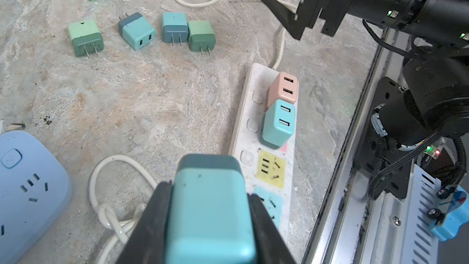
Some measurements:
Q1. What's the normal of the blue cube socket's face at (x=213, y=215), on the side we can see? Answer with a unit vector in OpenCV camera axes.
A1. (0.07, -0.82, -0.56)

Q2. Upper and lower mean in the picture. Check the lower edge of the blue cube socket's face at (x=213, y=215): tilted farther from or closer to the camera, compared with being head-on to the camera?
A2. closer to the camera

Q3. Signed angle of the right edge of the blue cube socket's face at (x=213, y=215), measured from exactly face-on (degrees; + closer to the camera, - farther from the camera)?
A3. -3

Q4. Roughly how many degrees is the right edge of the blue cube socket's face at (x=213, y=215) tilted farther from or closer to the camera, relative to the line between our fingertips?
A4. farther from the camera by 1 deg

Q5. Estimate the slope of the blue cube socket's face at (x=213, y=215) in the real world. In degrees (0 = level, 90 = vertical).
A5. 34 deg

